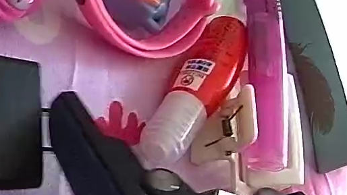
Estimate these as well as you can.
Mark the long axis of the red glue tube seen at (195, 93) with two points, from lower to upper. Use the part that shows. (147, 165) and (236, 18)
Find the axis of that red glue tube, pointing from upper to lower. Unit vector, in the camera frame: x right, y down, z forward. [-0.47, 0.69, -0.54]
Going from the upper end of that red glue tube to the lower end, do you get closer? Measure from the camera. Yep.
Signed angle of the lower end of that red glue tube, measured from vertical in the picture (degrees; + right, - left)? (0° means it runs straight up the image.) -31
